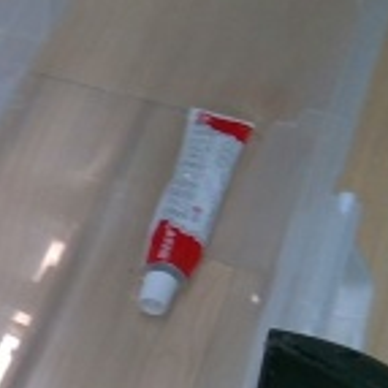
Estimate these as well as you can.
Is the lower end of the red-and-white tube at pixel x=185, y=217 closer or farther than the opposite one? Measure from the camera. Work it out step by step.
Ends: lower x=151, y=313; upper x=221, y=113
Axis, upper to lower (right, down, forward): x=-0.20, y=0.70, z=-0.68
Result: closer
